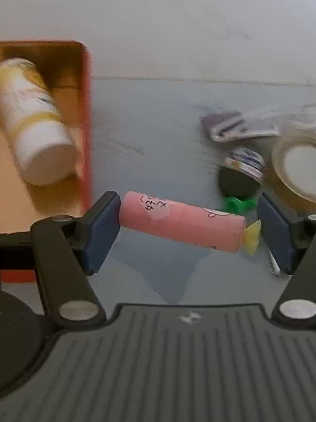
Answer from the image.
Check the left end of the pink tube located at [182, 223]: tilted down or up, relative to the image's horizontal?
up
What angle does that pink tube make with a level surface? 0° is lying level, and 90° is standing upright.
1°
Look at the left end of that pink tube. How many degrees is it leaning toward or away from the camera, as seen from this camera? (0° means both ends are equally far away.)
0°
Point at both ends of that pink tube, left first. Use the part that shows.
[119, 207] and [244, 237]
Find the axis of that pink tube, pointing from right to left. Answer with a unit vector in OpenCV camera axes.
(-0.97, -0.24, 0.06)
